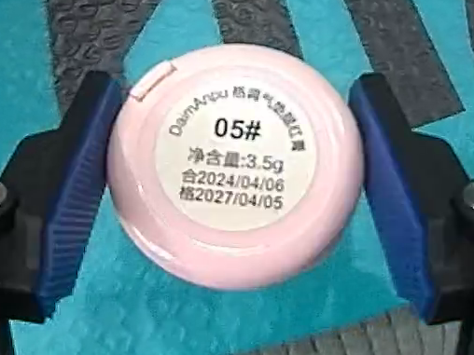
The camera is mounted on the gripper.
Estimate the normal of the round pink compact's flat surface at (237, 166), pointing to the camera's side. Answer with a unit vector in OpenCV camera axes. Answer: [0.02, -0.11, -0.99]
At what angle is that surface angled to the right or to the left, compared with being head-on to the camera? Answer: To the right by 1°
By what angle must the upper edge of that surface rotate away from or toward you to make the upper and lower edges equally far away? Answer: Turn it toward me by 7°
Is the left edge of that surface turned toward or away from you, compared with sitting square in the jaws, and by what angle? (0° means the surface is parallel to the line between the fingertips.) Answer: Toward me by 1°
